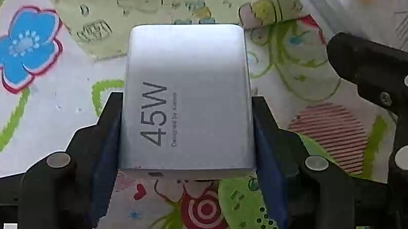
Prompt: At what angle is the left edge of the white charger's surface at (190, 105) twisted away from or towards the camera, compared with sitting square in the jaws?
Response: 2 degrees away from the camera

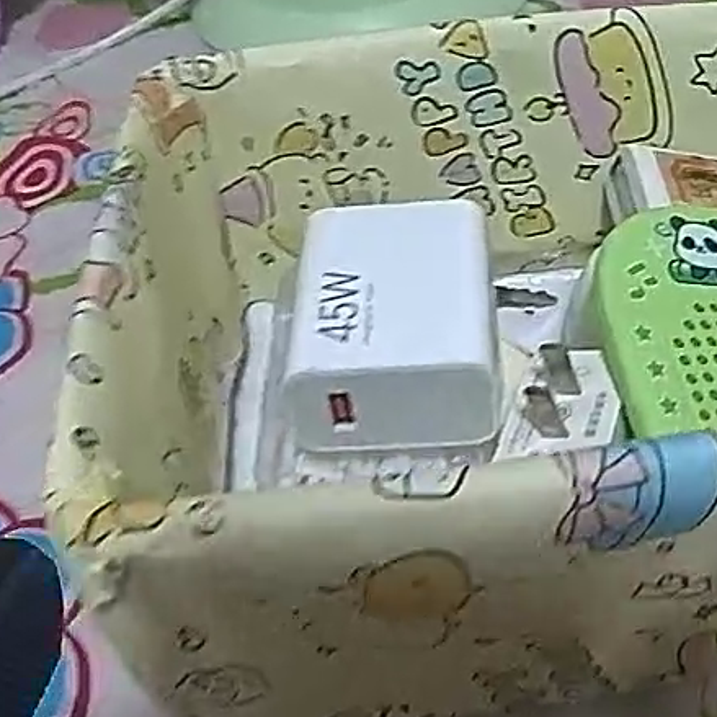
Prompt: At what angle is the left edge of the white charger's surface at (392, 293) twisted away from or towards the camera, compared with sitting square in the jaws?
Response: 4 degrees away from the camera

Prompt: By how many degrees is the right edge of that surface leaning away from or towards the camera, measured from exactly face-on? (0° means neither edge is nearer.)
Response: 6 degrees towards the camera

